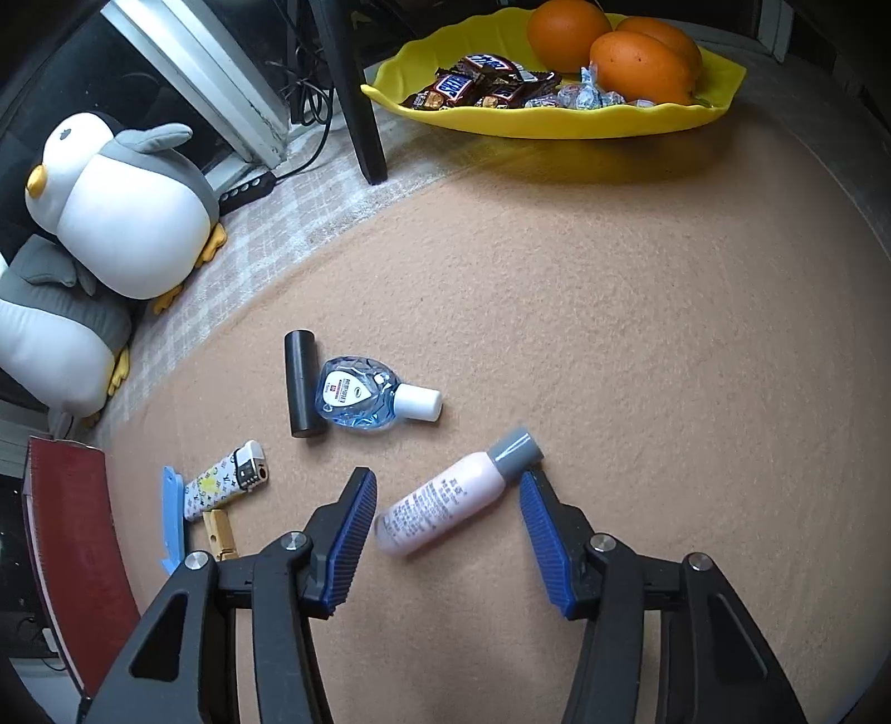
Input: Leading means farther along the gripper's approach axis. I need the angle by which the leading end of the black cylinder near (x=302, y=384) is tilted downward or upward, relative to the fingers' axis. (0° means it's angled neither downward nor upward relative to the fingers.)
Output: Up by 58°.
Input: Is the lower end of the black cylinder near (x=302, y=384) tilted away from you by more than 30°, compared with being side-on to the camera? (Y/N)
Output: N
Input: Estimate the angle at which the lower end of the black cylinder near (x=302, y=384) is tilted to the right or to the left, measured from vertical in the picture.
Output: Right by 3°.
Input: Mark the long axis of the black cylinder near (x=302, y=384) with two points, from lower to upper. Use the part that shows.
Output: (x=305, y=438) and (x=300, y=329)
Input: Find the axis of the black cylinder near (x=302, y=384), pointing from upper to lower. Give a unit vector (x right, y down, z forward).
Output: (0.18, 0.91, -0.36)
